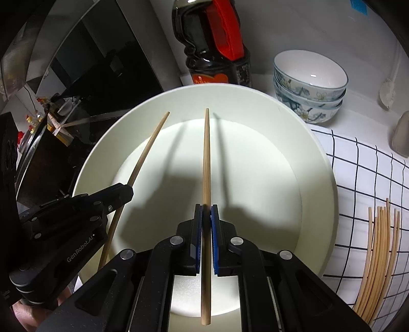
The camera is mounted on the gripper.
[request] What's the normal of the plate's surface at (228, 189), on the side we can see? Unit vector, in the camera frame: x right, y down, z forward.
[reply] (-0.25, -0.49, -0.84)
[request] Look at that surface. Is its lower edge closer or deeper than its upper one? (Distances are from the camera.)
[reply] closer
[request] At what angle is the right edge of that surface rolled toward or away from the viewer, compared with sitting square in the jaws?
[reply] toward the viewer by 14 degrees
